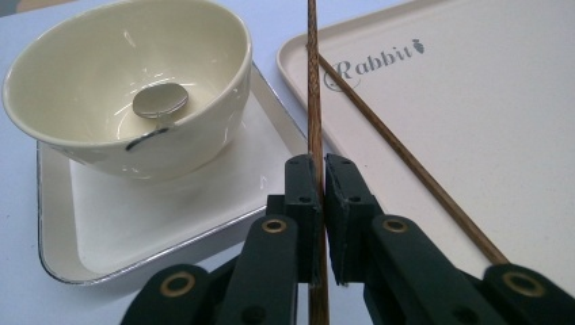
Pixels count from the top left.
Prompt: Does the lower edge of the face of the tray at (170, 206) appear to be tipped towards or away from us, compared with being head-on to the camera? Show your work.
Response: Normal (right, down, forward): x=-0.03, y=-0.55, z=-0.83
Result: towards

